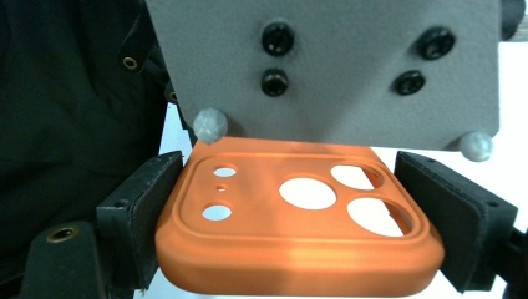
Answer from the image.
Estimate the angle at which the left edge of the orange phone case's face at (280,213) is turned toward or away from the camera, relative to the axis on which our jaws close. 2° toward
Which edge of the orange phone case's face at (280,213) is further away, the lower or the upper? upper
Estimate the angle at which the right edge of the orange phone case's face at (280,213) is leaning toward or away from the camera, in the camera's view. 6° away
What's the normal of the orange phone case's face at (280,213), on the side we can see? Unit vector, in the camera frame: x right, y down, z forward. (0.04, -0.81, -0.58)
